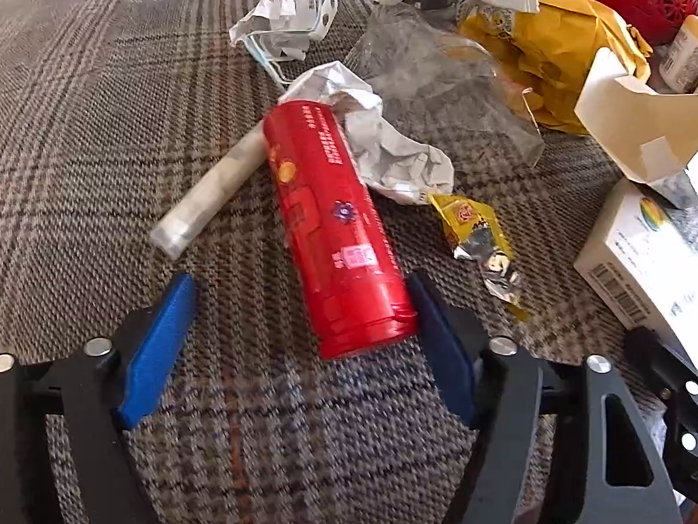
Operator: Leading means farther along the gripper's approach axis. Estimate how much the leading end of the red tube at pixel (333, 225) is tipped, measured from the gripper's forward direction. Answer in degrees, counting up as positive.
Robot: 43
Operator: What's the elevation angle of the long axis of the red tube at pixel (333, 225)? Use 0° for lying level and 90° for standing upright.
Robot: 3°
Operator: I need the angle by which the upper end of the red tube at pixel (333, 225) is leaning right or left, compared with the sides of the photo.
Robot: 20° left
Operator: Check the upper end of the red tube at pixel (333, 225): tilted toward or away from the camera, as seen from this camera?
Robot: away from the camera
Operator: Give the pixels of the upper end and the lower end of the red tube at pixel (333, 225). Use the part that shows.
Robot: (288, 101) and (377, 348)
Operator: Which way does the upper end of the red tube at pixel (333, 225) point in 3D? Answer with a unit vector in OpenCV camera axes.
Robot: [-0.33, -0.90, 0.28]
